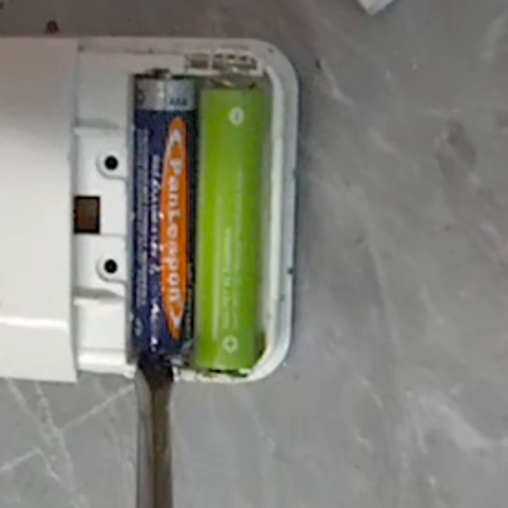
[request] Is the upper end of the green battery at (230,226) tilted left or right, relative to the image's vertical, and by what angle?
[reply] right by 1°
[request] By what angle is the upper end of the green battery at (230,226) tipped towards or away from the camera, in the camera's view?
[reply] towards the camera by 3°
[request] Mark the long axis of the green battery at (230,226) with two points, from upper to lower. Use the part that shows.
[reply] (234,75) and (226,375)
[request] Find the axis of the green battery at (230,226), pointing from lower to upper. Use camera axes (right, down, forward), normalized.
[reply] (0.03, -1.00, -0.08)
